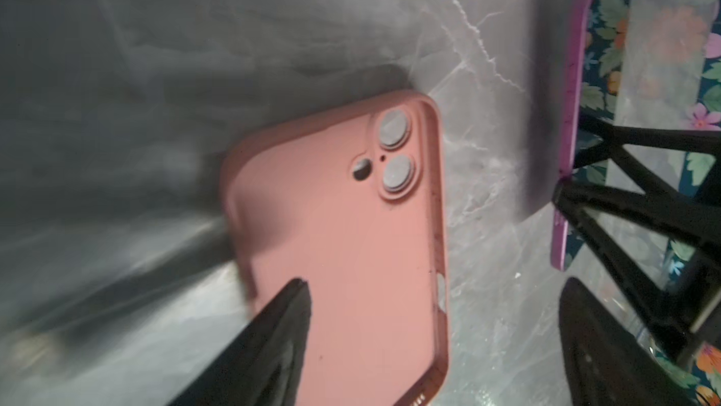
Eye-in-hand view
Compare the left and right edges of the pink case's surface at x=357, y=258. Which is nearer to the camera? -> Left.
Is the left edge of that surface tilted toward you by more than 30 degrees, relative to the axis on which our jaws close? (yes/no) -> Yes.
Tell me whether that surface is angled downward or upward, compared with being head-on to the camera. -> Down.
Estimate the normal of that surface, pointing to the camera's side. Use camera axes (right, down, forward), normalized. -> (0.51, 0.42, -0.75)
